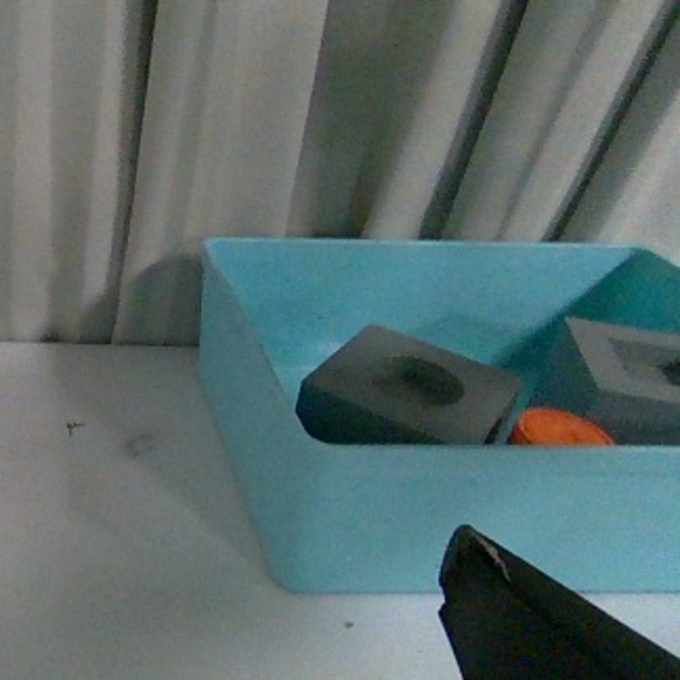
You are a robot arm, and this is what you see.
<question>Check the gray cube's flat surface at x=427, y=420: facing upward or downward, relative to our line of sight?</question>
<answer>Up.</answer>
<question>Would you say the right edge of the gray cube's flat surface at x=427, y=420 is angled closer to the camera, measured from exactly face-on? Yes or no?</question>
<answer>No.</answer>
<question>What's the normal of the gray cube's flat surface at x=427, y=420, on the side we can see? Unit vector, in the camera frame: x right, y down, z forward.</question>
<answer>(0.22, -0.84, -0.50)</answer>
